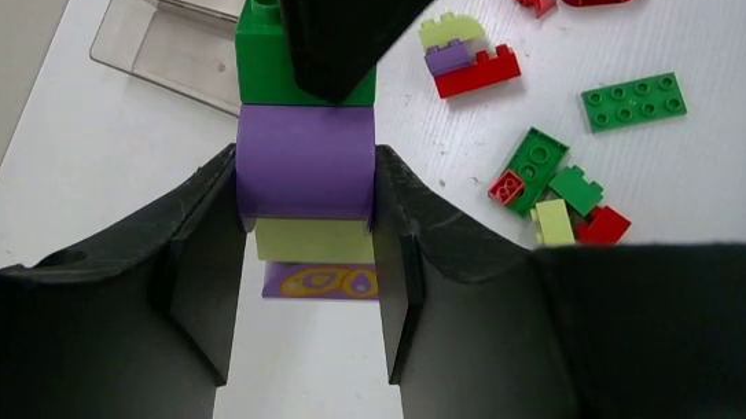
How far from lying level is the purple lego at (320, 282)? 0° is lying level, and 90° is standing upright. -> 22°.
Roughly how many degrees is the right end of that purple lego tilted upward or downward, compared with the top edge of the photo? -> 2° down.
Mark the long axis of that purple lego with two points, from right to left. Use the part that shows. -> (377, 283) and (263, 280)
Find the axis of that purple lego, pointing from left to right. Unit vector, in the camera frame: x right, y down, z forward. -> x=0.99, y=0.03, z=0.10
